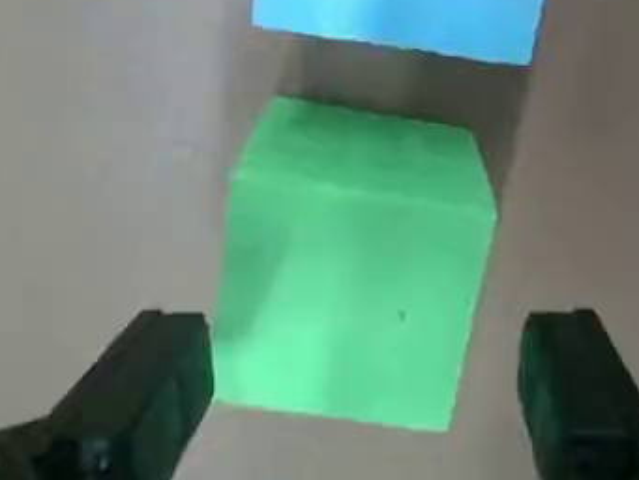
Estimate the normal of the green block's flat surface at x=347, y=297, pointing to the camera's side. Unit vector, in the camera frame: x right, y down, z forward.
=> (-0.08, 0.42, -0.90)
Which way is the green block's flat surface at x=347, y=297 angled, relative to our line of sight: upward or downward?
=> Downward.
